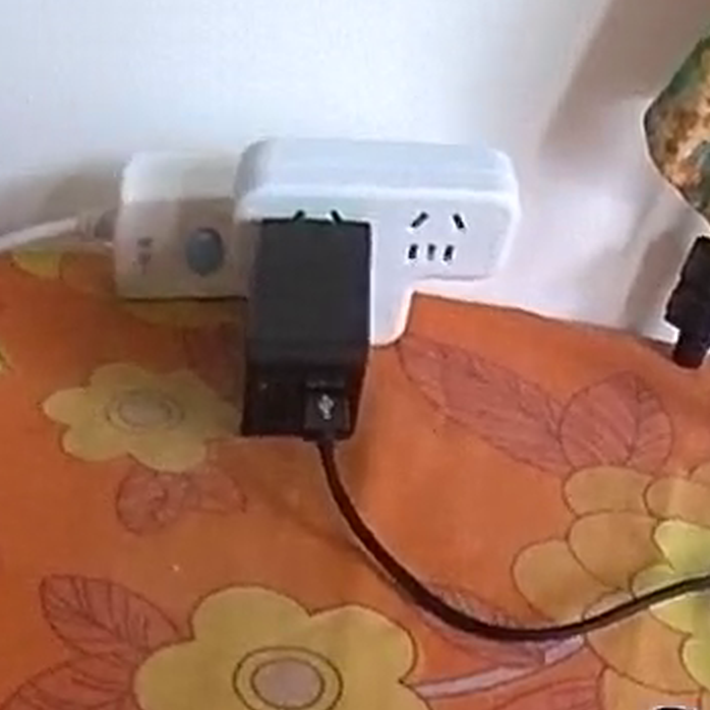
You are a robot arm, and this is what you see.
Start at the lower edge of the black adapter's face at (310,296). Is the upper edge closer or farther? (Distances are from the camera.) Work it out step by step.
Normal (right, down, forward): (0.11, -0.70, -0.71)
Result: farther

